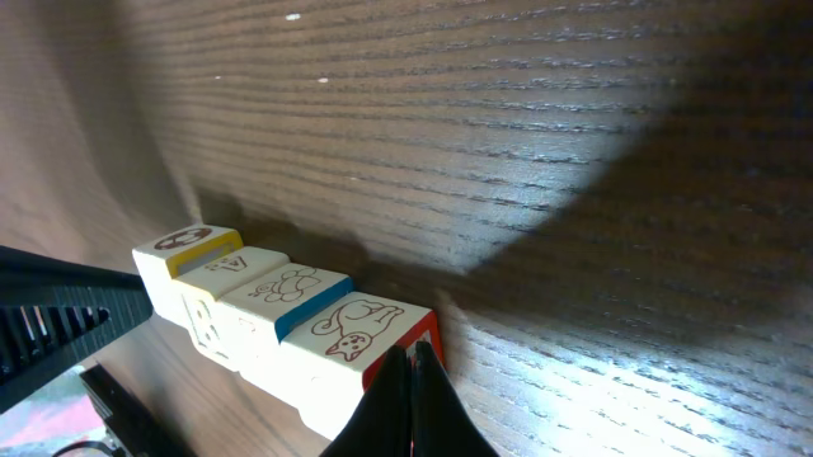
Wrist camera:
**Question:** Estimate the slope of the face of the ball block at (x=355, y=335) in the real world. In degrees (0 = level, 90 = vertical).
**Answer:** 87°

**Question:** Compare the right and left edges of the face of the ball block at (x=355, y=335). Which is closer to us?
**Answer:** Right

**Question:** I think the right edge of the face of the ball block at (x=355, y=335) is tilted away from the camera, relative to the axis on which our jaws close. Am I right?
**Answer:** No

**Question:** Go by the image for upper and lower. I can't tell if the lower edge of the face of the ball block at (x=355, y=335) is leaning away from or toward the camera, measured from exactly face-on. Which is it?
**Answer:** Toward

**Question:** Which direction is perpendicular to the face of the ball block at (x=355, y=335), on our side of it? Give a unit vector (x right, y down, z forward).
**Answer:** x=-0.16, y=-0.91, z=-0.38

